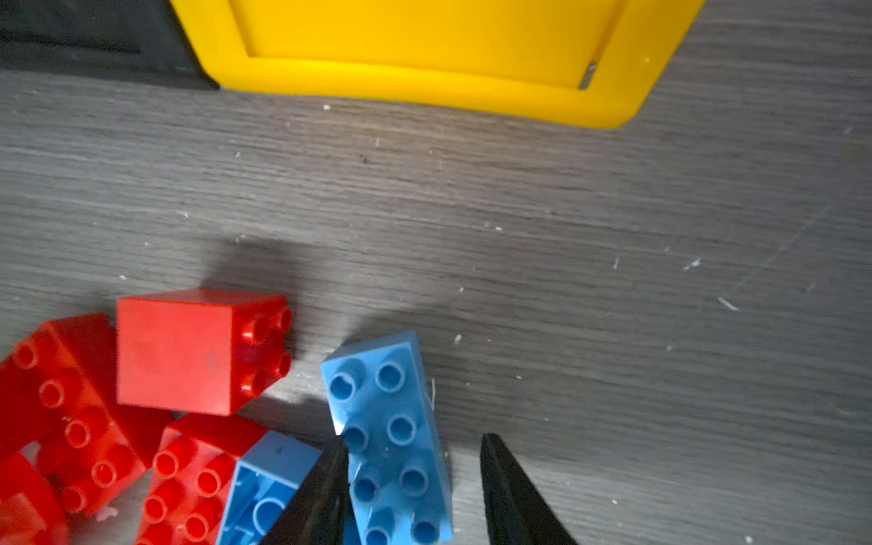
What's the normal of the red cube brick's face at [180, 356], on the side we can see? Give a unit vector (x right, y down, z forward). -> x=-0.03, y=0.06, z=-1.00
